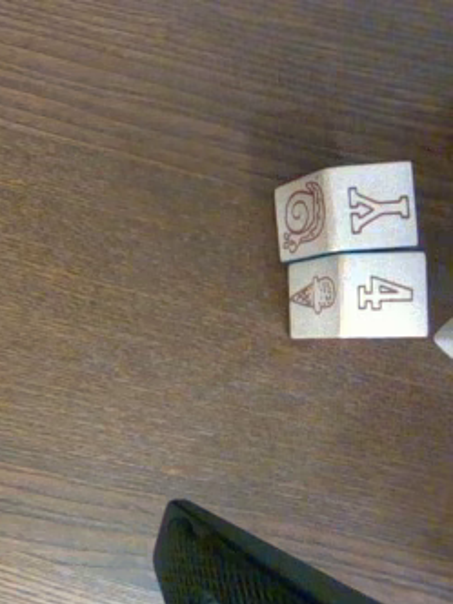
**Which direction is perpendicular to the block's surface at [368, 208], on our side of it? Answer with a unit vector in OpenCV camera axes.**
[0.44, -0.06, -0.90]

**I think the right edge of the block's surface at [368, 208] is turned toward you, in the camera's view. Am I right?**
Nope

